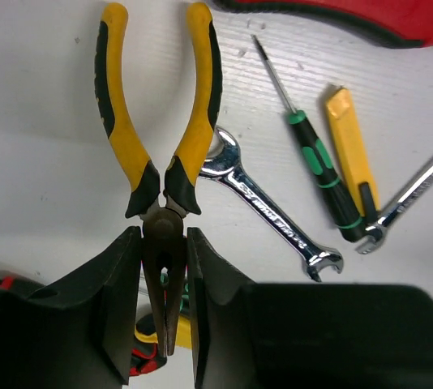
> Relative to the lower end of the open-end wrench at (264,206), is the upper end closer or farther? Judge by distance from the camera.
closer
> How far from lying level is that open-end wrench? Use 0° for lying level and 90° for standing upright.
0°
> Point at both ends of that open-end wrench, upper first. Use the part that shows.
(201,142) and (334,277)
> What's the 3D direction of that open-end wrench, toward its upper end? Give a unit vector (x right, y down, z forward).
[-0.64, -0.61, -0.47]
